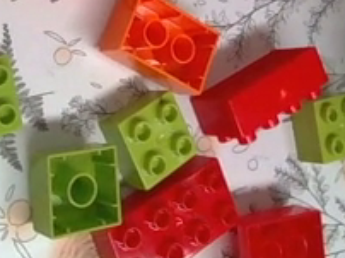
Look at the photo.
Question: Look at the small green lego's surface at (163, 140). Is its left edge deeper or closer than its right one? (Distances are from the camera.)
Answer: Closer

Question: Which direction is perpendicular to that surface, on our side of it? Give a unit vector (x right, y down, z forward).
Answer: [0.52, 0.04, -0.86]

